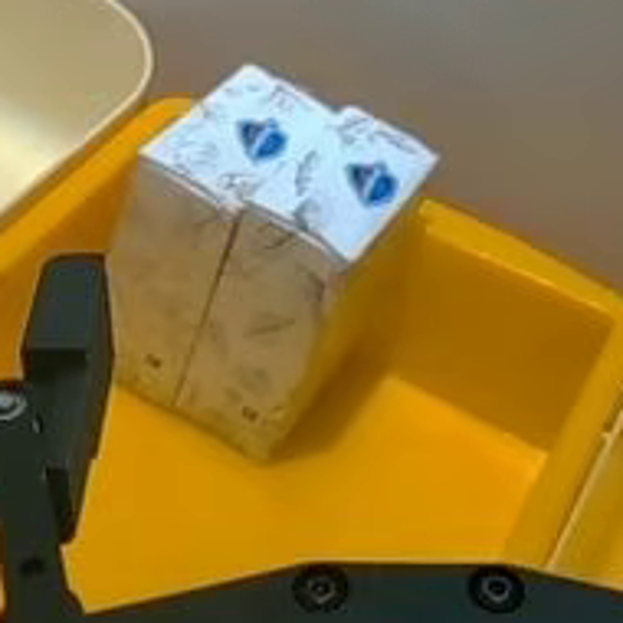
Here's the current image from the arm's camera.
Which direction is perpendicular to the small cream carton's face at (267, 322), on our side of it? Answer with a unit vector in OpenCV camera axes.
[-0.45, 0.58, -0.68]
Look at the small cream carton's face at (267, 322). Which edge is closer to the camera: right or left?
right
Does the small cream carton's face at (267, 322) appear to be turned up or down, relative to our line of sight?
down
